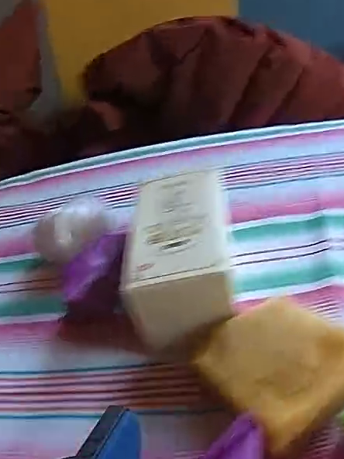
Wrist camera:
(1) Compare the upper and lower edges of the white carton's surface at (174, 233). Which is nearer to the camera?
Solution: lower
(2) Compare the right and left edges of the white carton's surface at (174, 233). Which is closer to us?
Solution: right
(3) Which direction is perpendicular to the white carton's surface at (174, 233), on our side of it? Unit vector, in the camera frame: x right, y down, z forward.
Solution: x=-0.25, y=-0.77, z=-0.59
